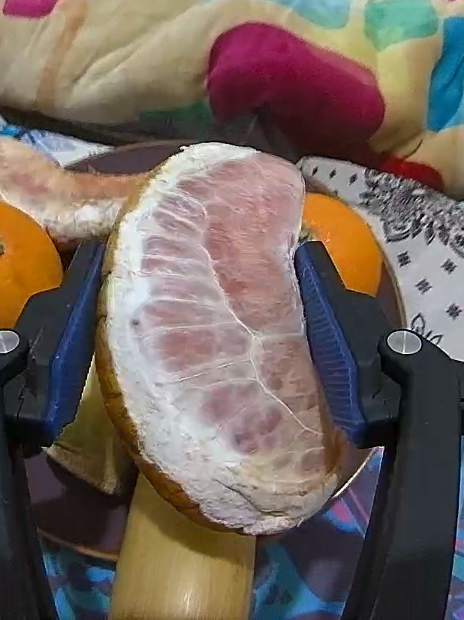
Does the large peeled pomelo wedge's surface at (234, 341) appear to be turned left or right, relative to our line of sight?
right
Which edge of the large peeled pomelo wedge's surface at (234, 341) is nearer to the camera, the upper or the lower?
the lower edge
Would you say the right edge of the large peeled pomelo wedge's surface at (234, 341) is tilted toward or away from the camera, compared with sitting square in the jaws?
away from the camera
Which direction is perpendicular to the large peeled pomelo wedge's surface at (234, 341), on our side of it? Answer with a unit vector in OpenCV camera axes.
x=0.35, y=-0.37, z=-0.86
